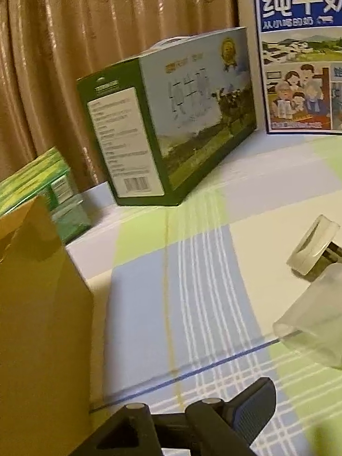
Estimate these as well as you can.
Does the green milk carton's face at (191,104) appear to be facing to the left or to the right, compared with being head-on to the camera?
To the right
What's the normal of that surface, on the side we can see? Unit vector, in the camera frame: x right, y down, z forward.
x=0.78, y=0.05, z=-0.63
